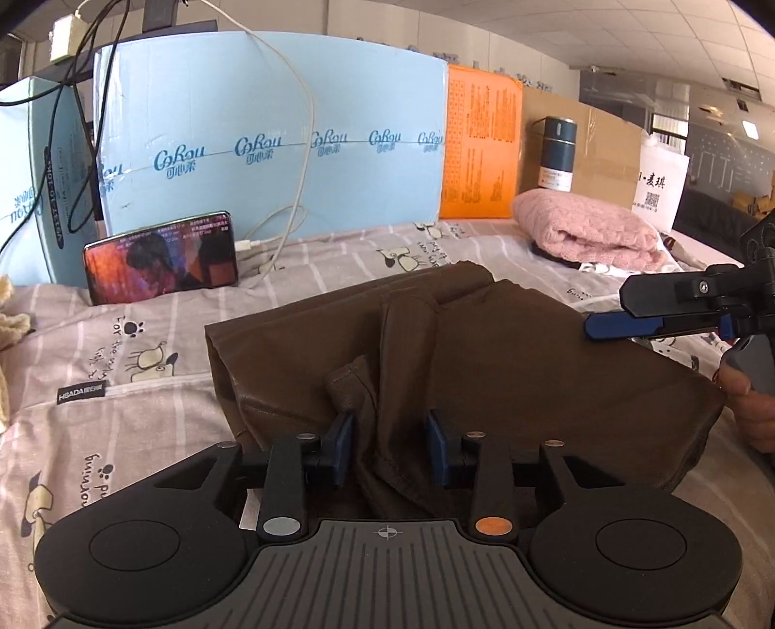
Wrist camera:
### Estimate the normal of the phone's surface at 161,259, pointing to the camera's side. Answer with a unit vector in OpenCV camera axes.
(0.40, 0.20, -0.89)

